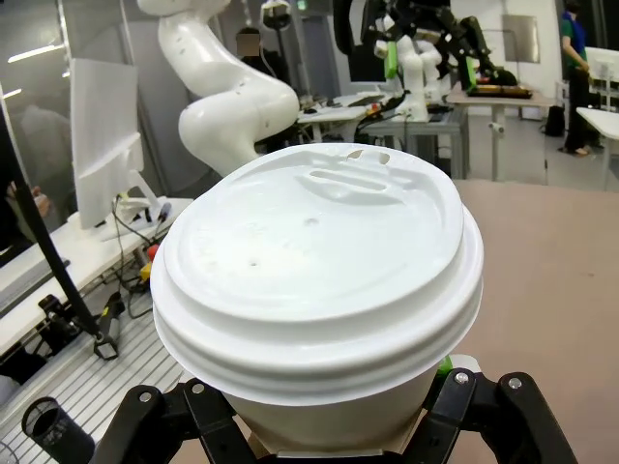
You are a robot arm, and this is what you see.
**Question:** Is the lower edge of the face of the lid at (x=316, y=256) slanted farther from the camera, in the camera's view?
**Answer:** No.

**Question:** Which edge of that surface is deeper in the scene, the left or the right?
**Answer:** Left.

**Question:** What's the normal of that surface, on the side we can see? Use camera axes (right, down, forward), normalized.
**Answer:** [-0.11, -0.79, -0.60]

